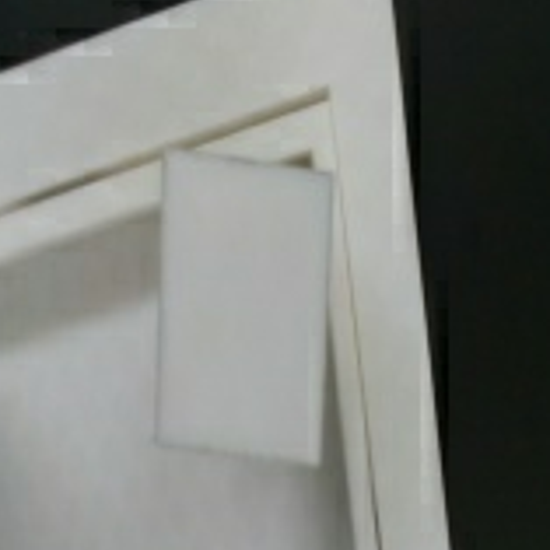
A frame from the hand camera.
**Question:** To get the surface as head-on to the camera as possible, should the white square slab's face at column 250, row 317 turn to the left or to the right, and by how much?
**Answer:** Turn it right by 6°

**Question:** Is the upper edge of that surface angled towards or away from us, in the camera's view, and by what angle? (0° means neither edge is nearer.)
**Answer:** Towards by 3°

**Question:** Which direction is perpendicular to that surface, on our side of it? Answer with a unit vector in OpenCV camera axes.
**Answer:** [-0.06, 0.00, -1.00]

